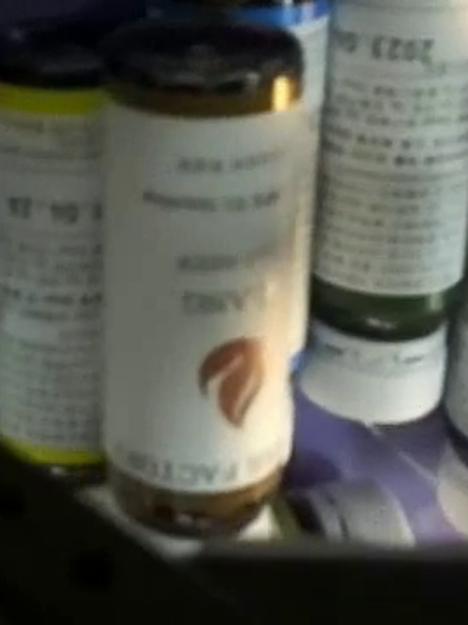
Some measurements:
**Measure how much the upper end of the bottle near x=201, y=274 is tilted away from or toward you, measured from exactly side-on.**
29 deg toward

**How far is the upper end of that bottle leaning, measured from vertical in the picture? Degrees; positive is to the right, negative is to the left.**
1

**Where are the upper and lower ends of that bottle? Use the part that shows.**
x=206, y=22 and x=195, y=537

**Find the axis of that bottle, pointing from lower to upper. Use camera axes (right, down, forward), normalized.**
[0.04, -0.87, -0.49]

